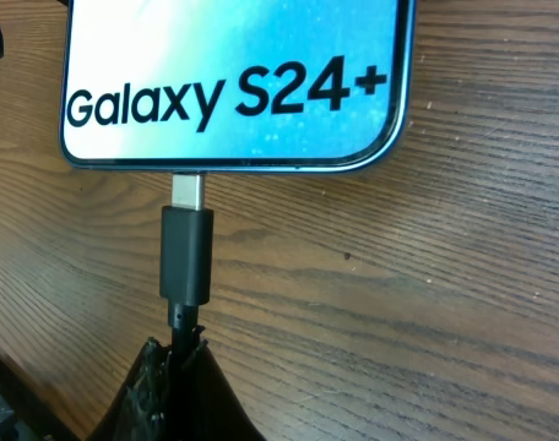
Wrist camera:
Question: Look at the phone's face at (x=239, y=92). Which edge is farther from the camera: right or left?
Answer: Left.

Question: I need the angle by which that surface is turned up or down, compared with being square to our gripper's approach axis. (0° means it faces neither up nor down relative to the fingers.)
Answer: 25° up.

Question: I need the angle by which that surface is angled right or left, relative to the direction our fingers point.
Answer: 30° left.

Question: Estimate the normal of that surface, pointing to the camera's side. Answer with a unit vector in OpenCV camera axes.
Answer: (-0.25, -0.01, -0.97)

